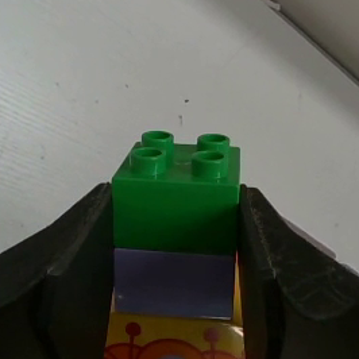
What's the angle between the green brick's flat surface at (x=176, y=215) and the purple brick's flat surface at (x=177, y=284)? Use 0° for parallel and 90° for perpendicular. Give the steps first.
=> Normal (right, down, forward): (-0.12, 0.35, -0.93)
Other normal: (-0.10, 0.29, -0.95)
Result: 4°
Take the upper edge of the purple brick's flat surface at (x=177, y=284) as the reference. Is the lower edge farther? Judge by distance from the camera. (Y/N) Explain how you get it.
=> Normal (right, down, forward): (-0.10, 0.29, -0.95)
Result: Y
